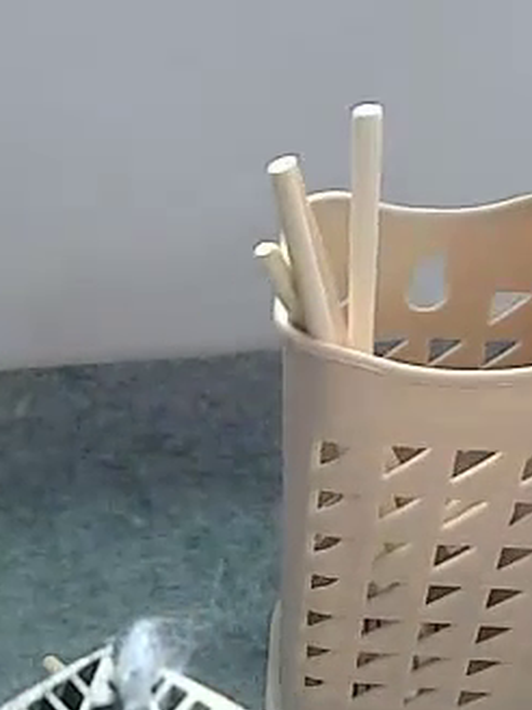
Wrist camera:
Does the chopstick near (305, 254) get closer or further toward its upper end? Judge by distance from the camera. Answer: closer
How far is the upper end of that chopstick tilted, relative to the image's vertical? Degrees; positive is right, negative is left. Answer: -14
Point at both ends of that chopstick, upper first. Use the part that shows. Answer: (281, 157) and (329, 347)
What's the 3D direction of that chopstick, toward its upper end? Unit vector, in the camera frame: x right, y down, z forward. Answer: [-0.26, -0.82, -0.51]
